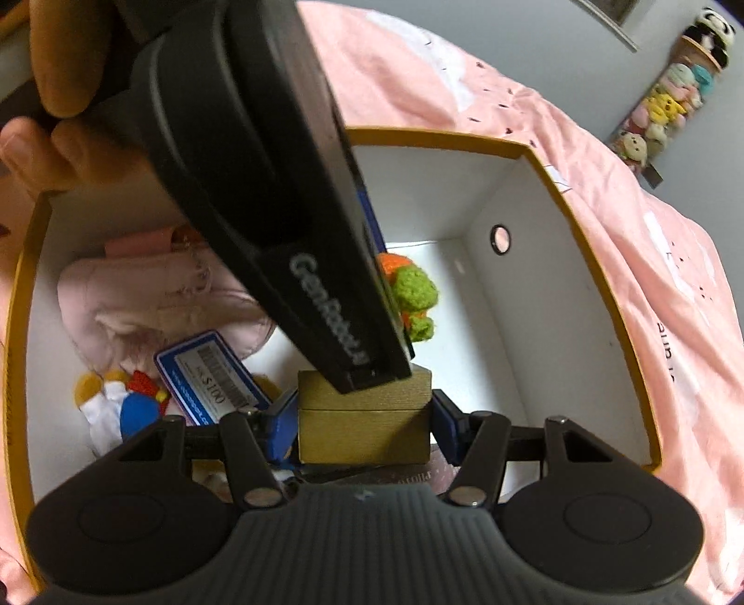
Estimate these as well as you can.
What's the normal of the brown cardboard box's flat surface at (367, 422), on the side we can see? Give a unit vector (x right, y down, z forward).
(0.01, -0.15, -0.99)
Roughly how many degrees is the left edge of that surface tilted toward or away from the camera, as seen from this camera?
0°
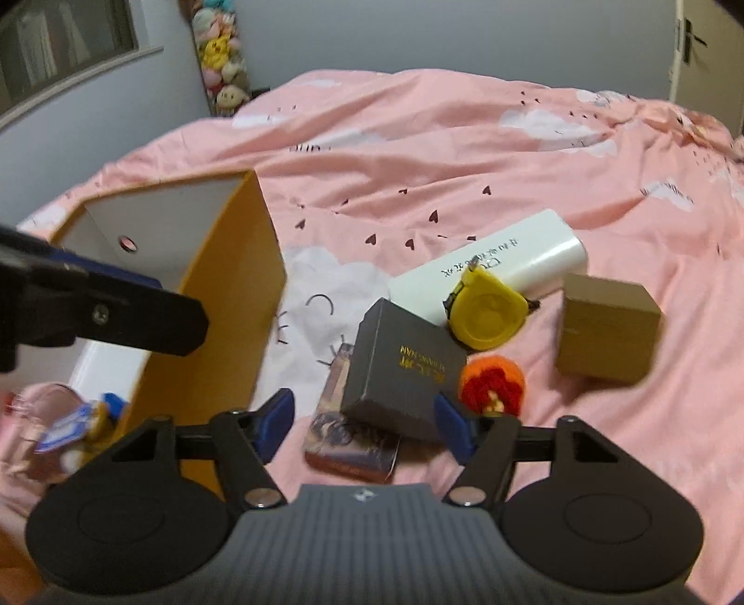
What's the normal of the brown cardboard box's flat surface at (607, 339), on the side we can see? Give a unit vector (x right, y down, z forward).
(-0.47, 0.33, -0.82)
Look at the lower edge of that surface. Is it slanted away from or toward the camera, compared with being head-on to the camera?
Away from the camera
